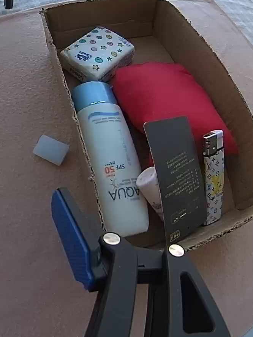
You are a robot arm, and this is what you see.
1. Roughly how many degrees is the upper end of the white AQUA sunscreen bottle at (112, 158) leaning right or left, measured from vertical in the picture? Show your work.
Ends: upper (88, 81); lower (128, 236)
Result: 14° left
